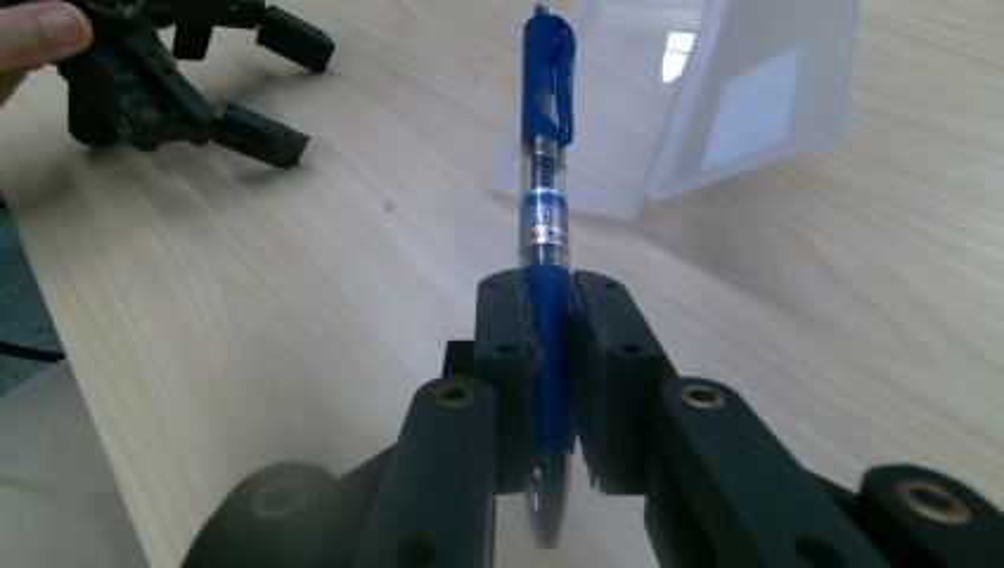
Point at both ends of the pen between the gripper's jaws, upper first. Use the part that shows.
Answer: column 544, row 3 and column 552, row 547
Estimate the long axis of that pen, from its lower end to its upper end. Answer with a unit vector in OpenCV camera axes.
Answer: [0.02, -0.92, 0.38]
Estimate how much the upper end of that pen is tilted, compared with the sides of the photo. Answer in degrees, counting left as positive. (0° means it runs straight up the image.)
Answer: 1
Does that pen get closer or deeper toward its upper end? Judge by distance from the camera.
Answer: deeper
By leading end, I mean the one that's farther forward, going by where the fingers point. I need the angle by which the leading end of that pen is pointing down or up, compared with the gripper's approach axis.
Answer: 50 degrees up
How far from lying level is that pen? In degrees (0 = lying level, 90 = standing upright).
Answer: 9 degrees
